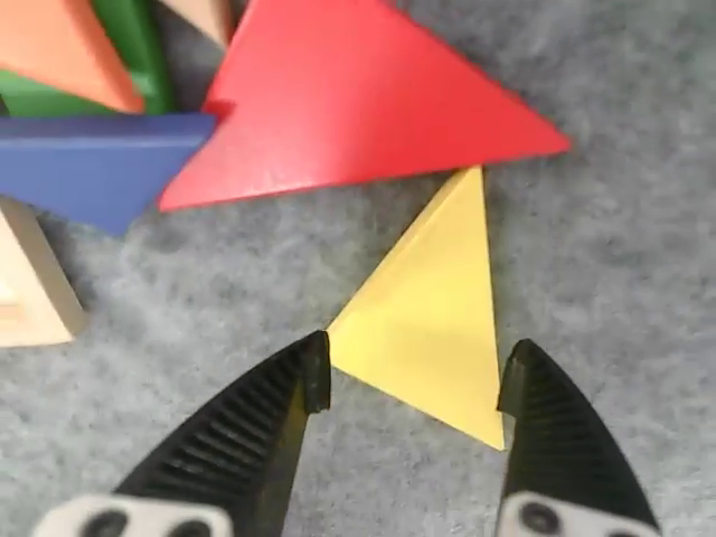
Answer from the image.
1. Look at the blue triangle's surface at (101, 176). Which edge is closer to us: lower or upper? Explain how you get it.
Normal (right, down, forward): [0.05, 0.82, -0.57]
Result: Upper
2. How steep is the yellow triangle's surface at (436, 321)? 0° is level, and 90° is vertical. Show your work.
Normal (right, down, forward): [-0.01, 0.53, -0.85]
Up: [-0.06, 0.52, -0.85]
Result: 3°
